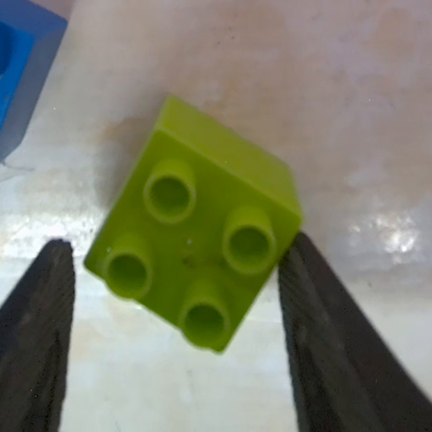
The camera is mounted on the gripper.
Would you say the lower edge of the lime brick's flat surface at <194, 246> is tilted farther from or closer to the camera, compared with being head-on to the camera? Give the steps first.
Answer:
Normal (right, down, forward): x=-0.02, y=0.44, z=-0.90
Result: farther from the camera
